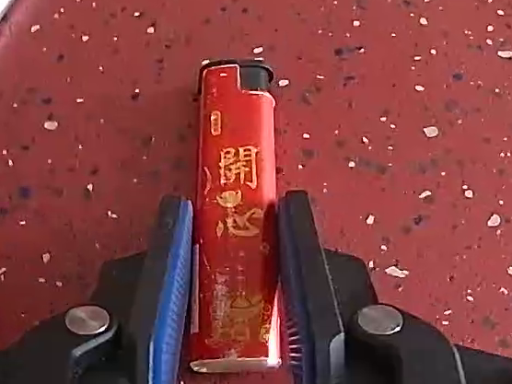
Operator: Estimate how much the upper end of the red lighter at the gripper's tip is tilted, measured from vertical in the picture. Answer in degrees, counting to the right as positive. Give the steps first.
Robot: Ends: upper column 237, row 59; lower column 235, row 372
Result: 0
